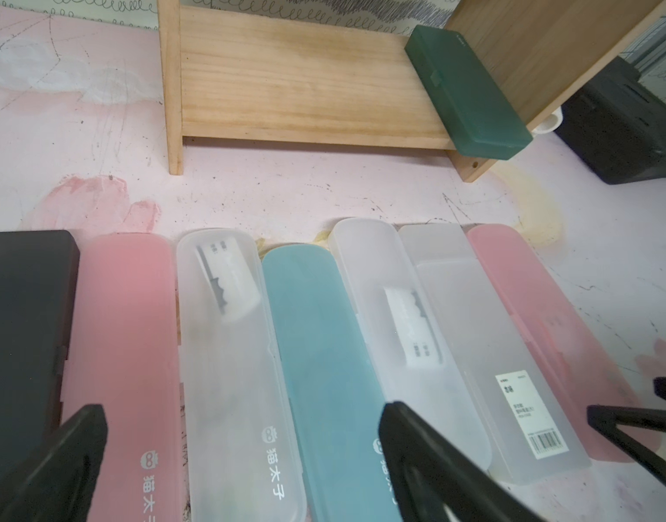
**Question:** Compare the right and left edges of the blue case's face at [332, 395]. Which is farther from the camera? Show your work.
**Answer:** Normal (right, down, forward): (0.41, -0.50, -0.76)
Result: the right edge

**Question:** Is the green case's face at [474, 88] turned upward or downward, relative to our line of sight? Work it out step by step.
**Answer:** Normal (right, down, forward): (0.35, -0.44, -0.82)
Result: upward

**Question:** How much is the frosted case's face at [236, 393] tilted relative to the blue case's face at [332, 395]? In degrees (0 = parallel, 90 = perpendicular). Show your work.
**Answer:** Normal (right, down, forward): (0.43, -0.50, -0.75)
Other normal: (0.41, -0.50, -0.76)
Result: 2 degrees

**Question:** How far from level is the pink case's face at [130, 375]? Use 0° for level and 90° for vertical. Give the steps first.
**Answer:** Normal (right, down, forward): (0.40, -0.50, -0.77)
Up: (0.41, -0.52, -0.75)
Result: 2 degrees

